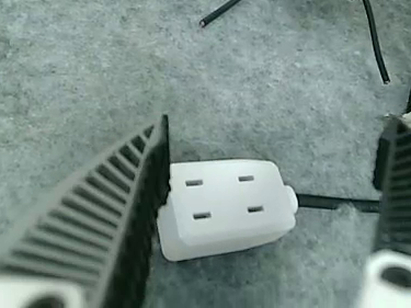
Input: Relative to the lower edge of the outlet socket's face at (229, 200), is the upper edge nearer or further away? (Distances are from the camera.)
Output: further away
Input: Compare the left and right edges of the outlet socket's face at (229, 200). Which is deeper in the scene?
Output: right
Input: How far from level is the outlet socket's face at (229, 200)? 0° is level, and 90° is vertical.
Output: 3 degrees
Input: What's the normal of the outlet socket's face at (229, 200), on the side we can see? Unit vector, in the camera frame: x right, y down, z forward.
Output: x=0.35, y=-0.43, z=-0.83
